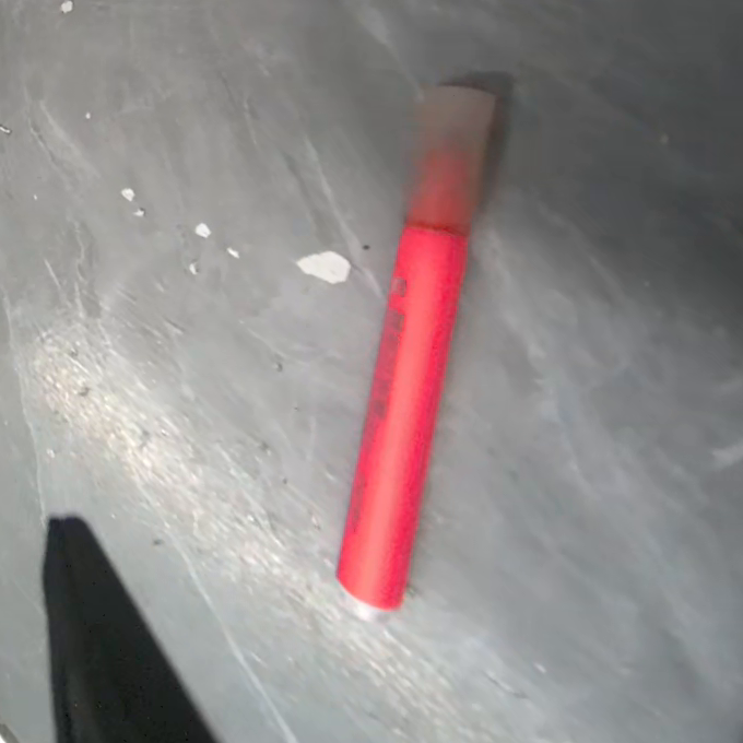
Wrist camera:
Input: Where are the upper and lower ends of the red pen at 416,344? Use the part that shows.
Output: 465,87 and 363,615
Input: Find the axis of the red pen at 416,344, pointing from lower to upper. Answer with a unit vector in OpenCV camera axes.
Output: x=0.24, y=-0.96, z=-0.15
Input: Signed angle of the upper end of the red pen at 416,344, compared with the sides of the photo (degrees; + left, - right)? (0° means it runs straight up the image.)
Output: -11
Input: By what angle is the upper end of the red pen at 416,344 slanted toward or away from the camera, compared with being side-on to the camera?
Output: 7 deg toward.
